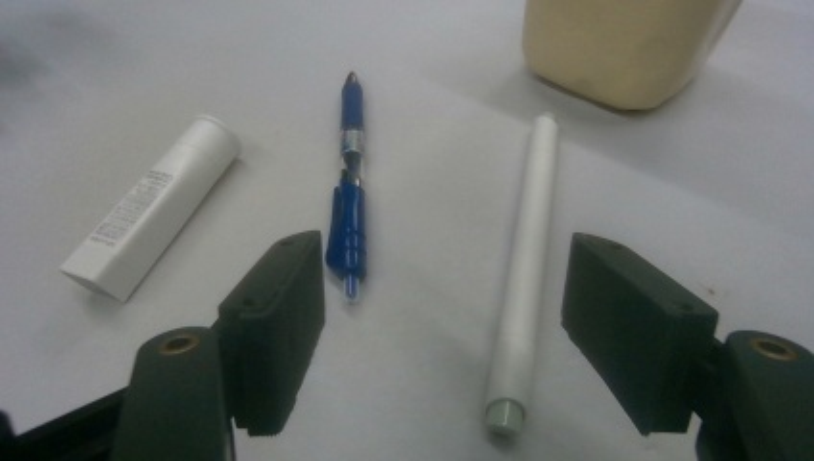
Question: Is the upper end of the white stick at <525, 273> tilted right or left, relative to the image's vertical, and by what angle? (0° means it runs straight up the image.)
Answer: right by 8 degrees

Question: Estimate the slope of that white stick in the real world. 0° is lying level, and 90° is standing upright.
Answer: 2 degrees

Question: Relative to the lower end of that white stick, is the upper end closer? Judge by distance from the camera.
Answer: nope

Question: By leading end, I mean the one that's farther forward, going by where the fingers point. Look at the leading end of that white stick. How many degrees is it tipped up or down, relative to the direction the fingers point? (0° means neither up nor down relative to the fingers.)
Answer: up by 34 degrees

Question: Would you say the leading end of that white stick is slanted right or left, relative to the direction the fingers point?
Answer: right

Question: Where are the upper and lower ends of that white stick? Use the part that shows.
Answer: <548, 116> and <501, 437>

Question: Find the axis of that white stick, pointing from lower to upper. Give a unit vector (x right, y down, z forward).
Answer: [0.29, -0.75, 0.59]

